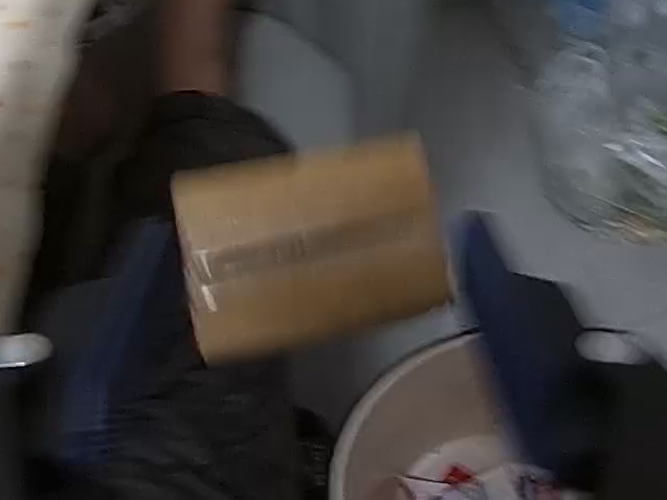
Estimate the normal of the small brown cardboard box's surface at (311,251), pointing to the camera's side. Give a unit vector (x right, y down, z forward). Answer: (0.11, -0.22, -0.97)
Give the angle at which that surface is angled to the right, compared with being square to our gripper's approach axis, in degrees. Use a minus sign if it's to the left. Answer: 6
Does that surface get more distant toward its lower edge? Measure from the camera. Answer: no
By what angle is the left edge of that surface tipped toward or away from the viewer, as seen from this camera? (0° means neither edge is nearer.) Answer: 5 degrees toward the viewer
